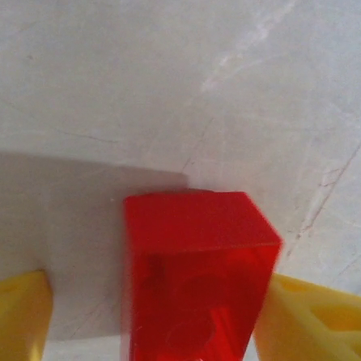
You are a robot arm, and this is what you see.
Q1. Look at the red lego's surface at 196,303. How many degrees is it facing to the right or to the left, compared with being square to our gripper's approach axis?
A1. right by 7 degrees

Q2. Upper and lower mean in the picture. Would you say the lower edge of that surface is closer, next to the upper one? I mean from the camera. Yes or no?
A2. no

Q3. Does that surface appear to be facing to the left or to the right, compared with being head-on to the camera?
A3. right

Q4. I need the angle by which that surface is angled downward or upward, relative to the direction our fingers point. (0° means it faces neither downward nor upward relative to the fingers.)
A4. down by 4 degrees

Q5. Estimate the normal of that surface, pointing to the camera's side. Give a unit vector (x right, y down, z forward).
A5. (0.20, 0.52, -0.83)

